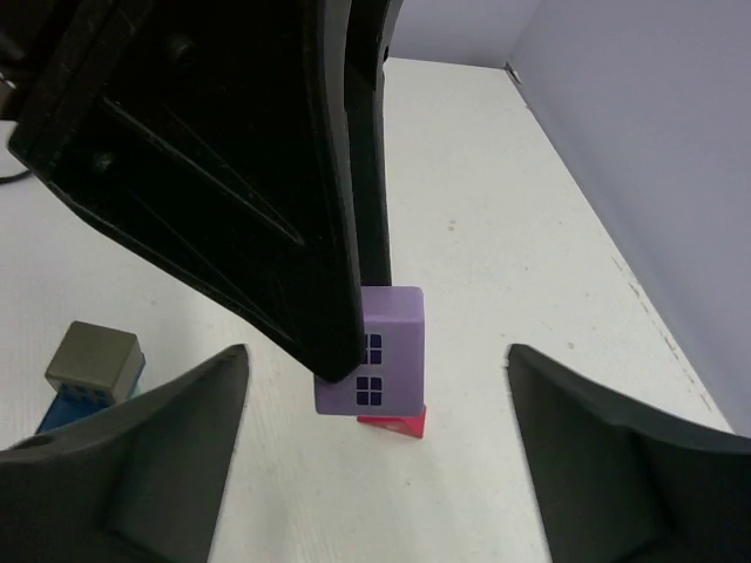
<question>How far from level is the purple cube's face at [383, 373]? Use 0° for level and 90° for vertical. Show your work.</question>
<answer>Normal (right, down, forward): (0.01, 0.21, -0.98)
Up: (0.32, -0.52, -0.79)
Result: 48 deg</answer>
